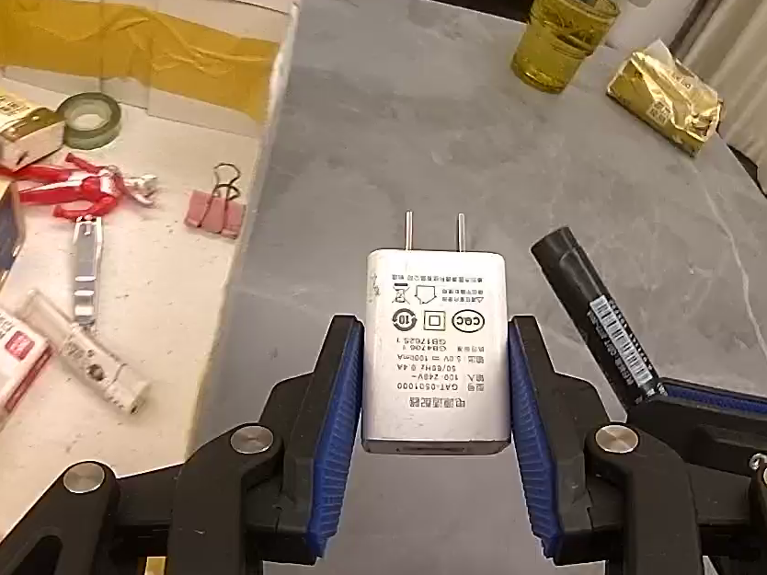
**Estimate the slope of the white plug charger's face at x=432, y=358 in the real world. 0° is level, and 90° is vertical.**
23 degrees

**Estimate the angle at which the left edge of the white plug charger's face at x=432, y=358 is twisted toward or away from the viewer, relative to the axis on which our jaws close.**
Toward by 6 degrees

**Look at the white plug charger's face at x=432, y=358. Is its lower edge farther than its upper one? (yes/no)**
No

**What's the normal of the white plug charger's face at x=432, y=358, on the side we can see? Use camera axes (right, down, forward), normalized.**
[0.03, -0.33, -0.94]

